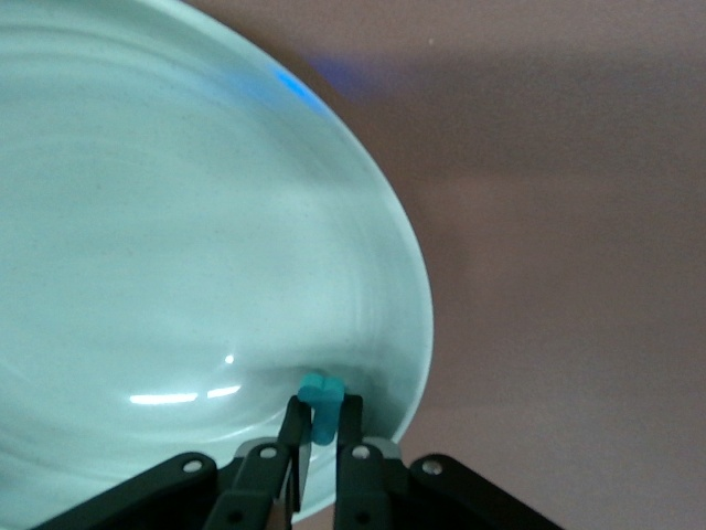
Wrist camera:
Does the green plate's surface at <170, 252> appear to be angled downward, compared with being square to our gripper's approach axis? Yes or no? Yes.
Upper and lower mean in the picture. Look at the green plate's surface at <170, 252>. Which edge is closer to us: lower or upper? The upper edge.
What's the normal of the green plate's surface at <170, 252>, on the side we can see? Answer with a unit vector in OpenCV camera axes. (0.03, 0.46, -0.89)
